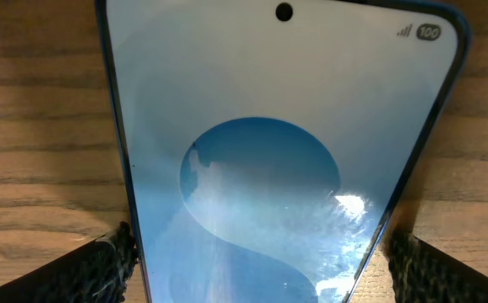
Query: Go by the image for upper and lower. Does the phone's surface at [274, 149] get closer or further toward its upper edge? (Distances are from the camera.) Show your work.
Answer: Normal (right, down, forward): x=-0.11, y=0.52, z=-0.85
Result: closer
